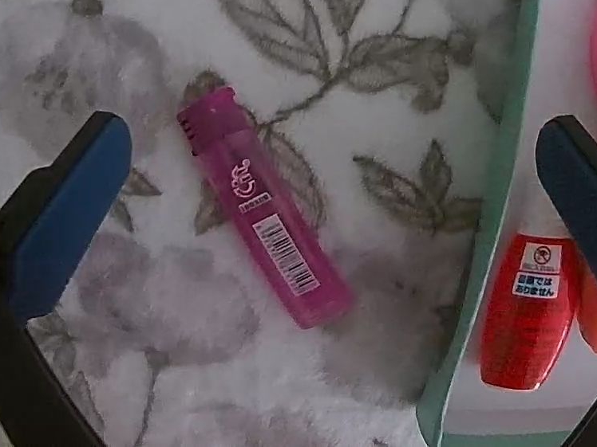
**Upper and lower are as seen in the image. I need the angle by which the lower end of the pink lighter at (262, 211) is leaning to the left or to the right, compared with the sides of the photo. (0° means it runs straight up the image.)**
Right by 30 deg

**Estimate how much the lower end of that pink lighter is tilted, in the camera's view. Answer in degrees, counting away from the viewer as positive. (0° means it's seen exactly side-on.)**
3

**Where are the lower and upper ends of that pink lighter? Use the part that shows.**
(330, 321) and (201, 96)

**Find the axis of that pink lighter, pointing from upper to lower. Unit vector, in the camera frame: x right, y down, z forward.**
x=0.49, y=0.87, z=0.10

